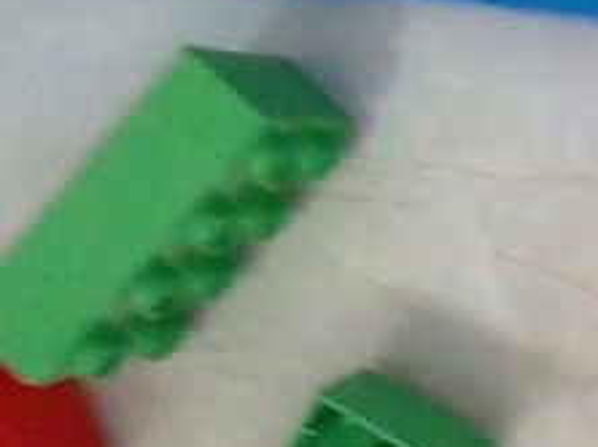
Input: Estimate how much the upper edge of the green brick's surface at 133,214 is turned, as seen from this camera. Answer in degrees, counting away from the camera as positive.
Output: -6
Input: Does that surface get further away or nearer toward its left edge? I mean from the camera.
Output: Further away
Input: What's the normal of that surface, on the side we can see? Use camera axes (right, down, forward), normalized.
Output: x=-0.46, y=0.09, z=-0.88
